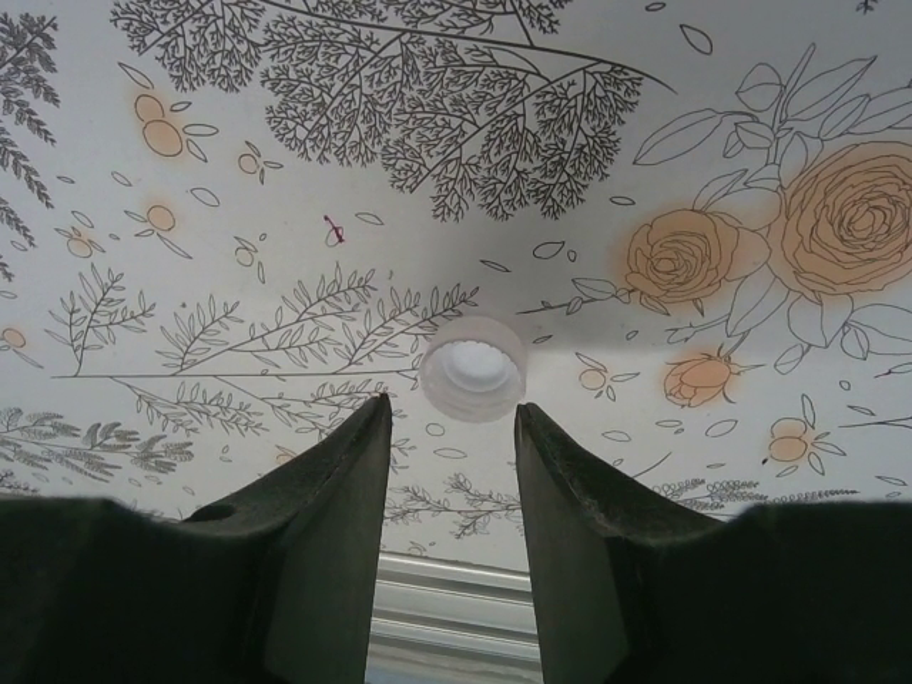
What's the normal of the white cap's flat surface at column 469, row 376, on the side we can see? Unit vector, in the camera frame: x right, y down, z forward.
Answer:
[-0.09, 0.48, -0.87]
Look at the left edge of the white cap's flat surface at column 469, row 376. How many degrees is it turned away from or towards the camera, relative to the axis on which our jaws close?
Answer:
Away by 5°.
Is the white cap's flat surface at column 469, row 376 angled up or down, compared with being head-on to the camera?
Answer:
Down.
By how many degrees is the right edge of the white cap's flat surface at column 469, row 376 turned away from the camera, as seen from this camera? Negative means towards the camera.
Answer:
-5
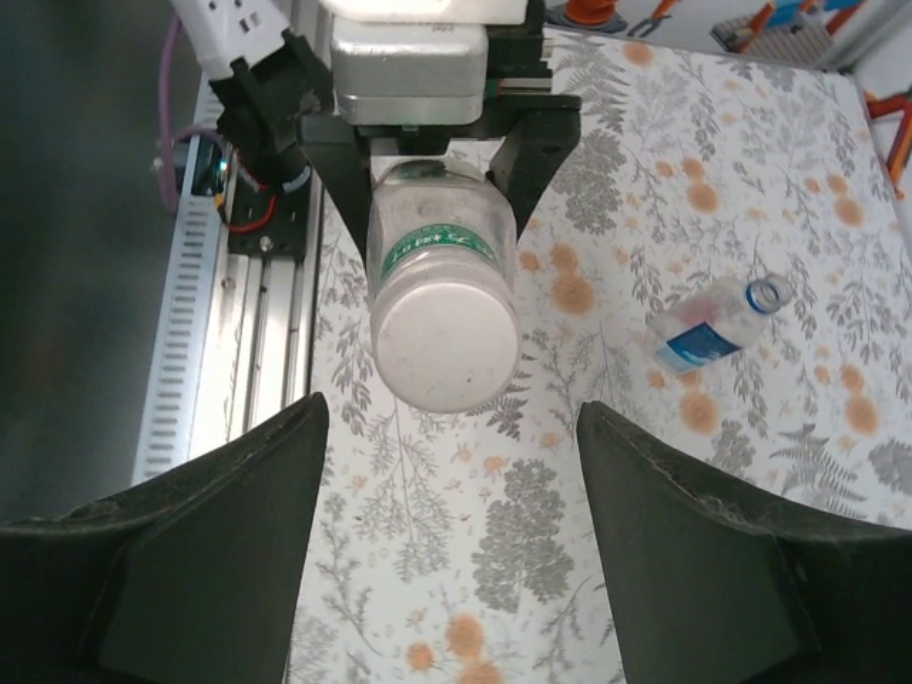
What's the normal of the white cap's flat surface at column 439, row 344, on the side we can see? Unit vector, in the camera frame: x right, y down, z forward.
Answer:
[0.07, 0.38, -0.92]
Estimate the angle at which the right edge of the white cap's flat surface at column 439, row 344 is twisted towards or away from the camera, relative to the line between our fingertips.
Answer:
Away by 5°.
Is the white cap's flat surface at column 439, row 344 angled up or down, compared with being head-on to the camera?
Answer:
Down.
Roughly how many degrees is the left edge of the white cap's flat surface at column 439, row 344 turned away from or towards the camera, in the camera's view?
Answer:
Towards by 3°.
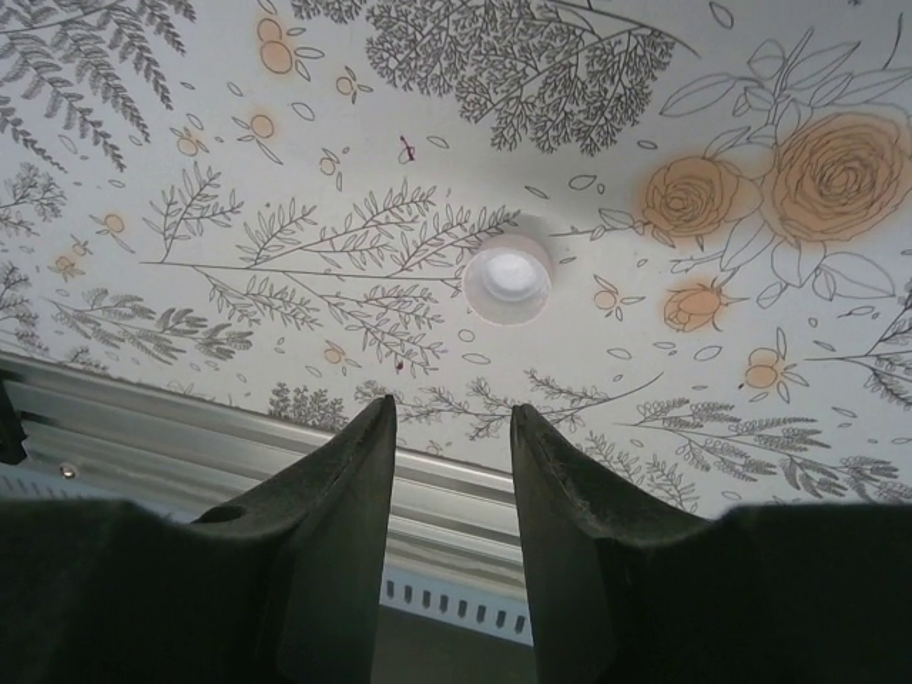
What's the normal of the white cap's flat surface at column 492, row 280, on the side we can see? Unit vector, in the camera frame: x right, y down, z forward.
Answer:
[-0.26, 0.33, -0.91]
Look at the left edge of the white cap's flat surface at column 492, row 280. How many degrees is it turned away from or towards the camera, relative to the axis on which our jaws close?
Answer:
Away by 15°.
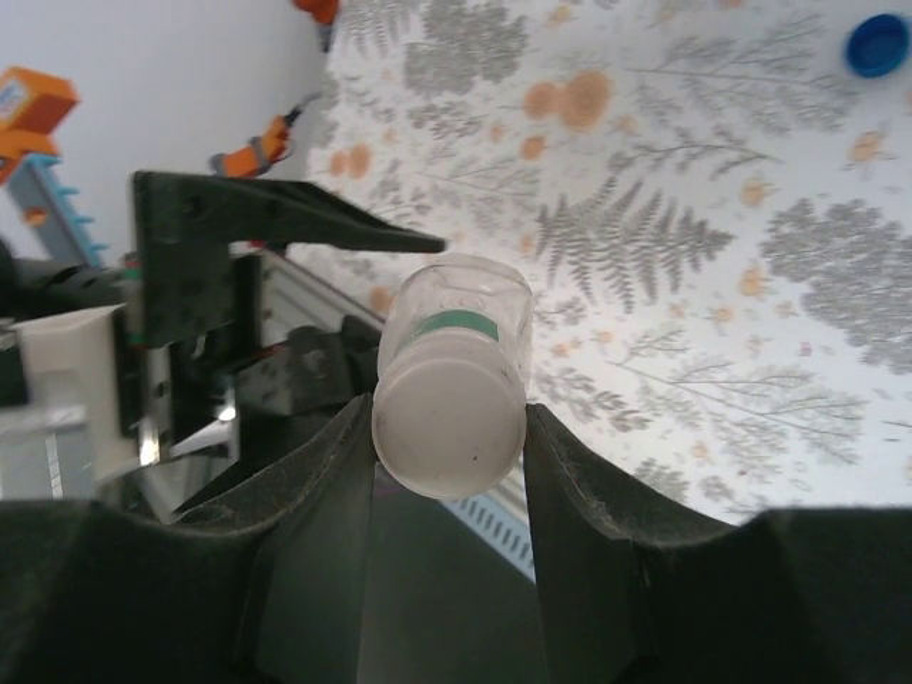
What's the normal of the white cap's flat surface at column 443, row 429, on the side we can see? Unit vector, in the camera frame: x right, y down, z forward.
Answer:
[-0.01, 0.23, -0.97]
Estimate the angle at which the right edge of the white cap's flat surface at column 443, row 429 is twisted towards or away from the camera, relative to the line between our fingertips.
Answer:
0°.
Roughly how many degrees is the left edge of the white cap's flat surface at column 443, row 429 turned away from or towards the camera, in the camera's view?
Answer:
Away by 2°.
